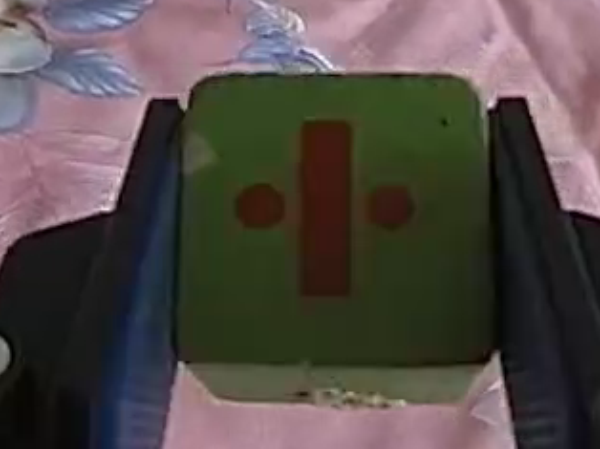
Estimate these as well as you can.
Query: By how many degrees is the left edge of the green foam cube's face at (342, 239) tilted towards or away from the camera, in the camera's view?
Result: Away from the camera by 2 degrees
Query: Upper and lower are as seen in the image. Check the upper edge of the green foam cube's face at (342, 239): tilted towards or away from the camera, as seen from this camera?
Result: Away from the camera
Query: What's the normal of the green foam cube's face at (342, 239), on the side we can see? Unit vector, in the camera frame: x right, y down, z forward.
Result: x=-0.08, y=-0.20, z=-0.98
